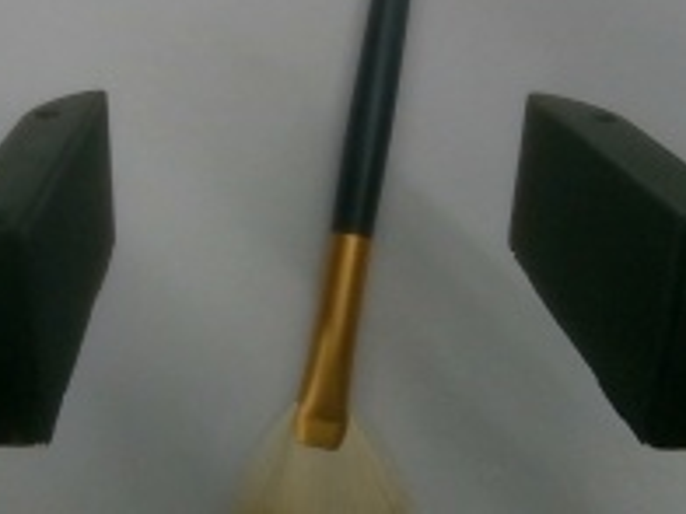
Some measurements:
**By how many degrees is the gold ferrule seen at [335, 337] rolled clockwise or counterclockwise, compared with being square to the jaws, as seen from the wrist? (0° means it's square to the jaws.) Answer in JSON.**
{"direction": "clockwise", "degrees": 13}

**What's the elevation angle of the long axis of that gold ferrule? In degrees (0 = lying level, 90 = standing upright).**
0°

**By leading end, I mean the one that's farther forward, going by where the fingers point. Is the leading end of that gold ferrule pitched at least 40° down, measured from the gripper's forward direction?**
No

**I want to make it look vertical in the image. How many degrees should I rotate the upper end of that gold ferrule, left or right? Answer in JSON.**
{"turn": "left", "degrees": 10}

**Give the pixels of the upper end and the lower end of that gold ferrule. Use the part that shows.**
[353, 234] and [315, 447]

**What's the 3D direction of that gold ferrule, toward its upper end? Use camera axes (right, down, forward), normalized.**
(0.19, -0.98, 0.02)

